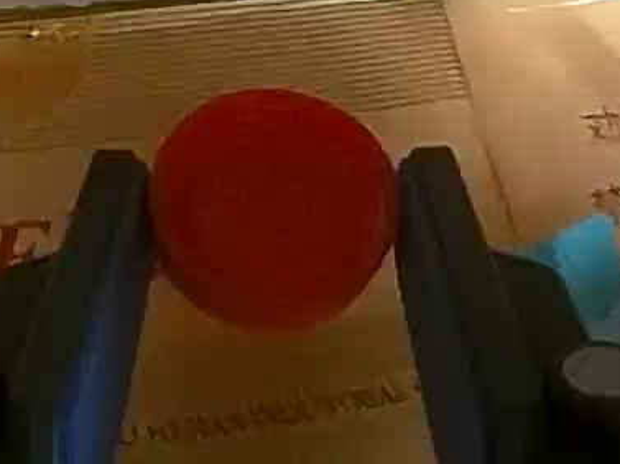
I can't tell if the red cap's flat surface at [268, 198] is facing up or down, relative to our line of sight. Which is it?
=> up
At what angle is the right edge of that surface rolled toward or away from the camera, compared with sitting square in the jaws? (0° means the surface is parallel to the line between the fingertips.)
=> away by 4°
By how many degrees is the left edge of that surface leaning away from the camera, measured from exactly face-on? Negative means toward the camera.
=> -4
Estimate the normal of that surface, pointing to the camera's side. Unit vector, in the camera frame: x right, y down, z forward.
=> (0.11, -0.29, -0.95)
